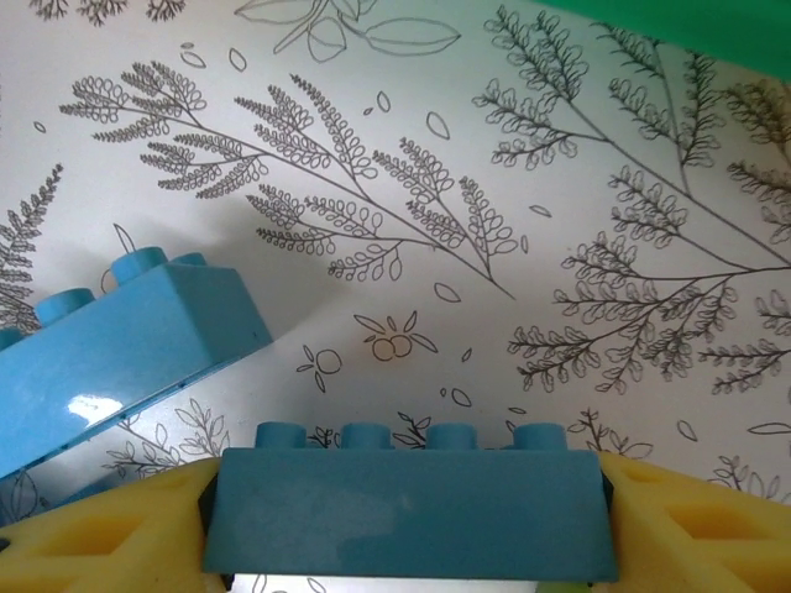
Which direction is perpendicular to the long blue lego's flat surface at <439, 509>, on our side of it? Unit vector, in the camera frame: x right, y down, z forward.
(-0.03, -0.32, -0.95)
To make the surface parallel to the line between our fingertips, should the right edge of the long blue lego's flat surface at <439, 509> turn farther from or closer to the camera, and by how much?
Turn it farther from the camera by 1 degree.
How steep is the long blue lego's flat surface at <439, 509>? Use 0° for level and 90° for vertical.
21 degrees.
